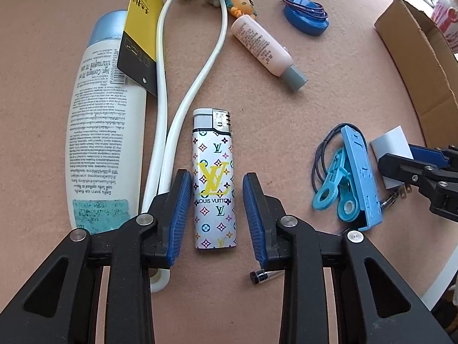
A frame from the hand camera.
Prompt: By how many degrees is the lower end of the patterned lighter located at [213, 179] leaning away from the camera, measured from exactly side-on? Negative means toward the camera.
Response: -6

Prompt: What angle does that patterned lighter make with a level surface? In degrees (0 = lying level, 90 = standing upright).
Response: 2°.

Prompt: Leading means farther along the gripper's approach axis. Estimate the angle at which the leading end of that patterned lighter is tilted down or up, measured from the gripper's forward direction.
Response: Up by 53°.

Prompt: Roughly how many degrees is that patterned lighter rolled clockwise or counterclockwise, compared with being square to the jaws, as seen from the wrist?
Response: Counterclockwise by 1°.

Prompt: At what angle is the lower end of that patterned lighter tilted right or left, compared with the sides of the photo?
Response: Right by 1°.

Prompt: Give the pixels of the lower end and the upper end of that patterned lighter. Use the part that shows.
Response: [214, 249] and [212, 108]

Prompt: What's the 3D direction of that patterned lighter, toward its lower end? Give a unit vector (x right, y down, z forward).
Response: (0.03, 0.99, -0.13)

